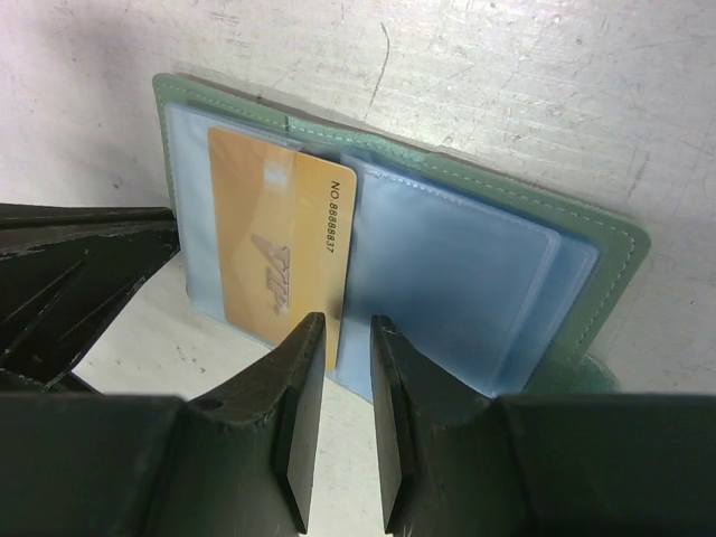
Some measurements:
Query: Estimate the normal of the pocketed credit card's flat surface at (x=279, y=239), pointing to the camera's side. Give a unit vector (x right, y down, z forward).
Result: x=-0.49, y=0.45, z=-0.75
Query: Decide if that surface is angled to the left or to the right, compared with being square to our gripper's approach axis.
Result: Left
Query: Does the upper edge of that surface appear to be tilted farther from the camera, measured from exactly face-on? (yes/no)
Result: No
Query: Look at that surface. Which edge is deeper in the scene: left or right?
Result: Left
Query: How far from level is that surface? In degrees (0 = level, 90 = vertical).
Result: 0 deg
